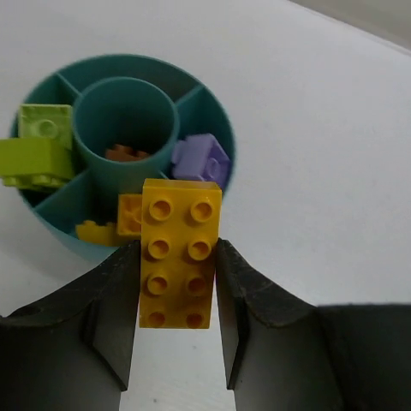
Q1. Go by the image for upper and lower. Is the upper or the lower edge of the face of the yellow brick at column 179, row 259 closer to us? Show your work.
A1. Normal (right, down, forward): [0.08, 0.15, -0.98]
Result: upper

